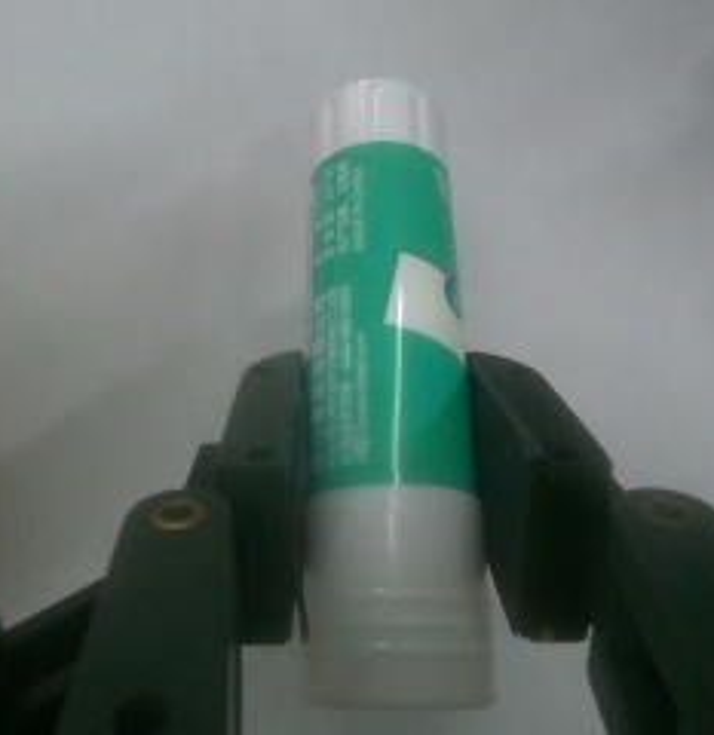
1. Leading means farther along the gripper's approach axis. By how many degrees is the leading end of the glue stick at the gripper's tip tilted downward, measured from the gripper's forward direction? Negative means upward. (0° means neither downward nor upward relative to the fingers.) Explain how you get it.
Ends: upper (381, 79); lower (399, 706)
Axis, lower to upper (right, down, forward): x=0.00, y=-0.90, z=0.43
Fingers: x=-0.05, y=-0.30, z=0.95
Result: -47
